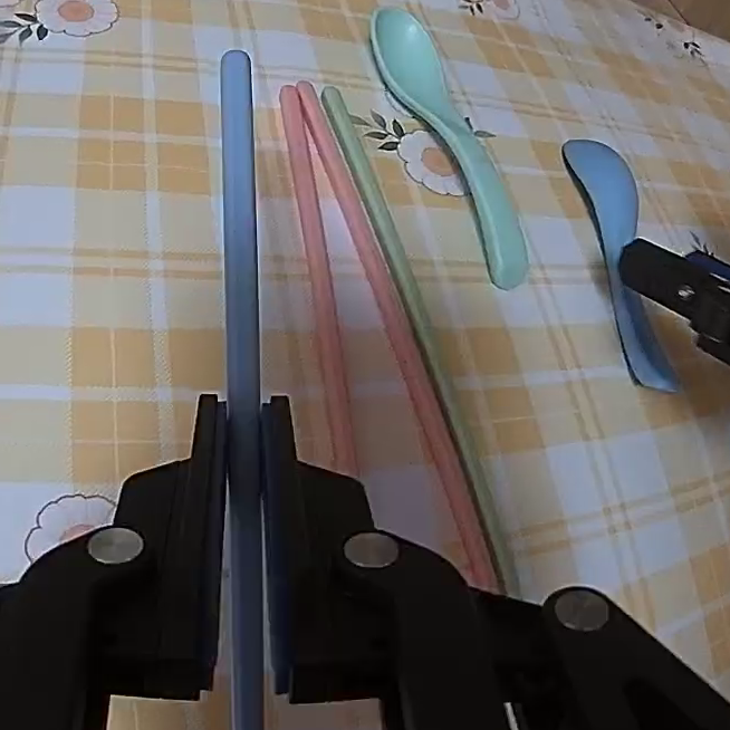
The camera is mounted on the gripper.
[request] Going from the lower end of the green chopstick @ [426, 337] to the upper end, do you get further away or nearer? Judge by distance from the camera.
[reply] further away
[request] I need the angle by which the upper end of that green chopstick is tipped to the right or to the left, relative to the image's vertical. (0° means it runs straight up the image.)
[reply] 20 degrees to the left
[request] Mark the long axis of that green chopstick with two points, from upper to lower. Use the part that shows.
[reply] [326, 86] and [511, 592]
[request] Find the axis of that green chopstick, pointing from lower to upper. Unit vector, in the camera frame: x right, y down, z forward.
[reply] (-0.29, -0.89, 0.35)
